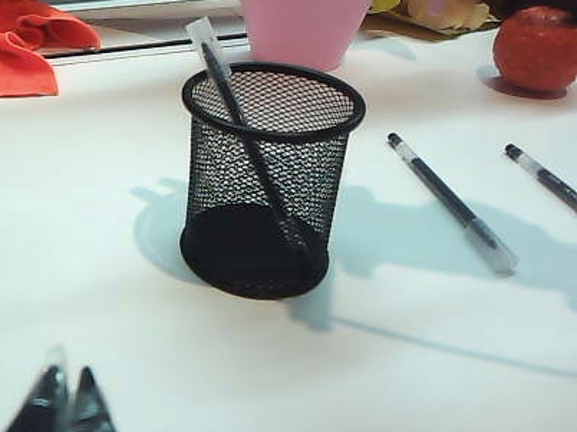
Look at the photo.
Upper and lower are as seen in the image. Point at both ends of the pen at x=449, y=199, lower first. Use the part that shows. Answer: x=514, y=271 and x=390, y=133
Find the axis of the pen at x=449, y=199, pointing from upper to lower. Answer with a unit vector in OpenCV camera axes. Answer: (0.27, 0.58, -0.77)
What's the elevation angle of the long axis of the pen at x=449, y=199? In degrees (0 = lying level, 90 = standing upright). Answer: 0°
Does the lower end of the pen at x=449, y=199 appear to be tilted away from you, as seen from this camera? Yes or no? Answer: No
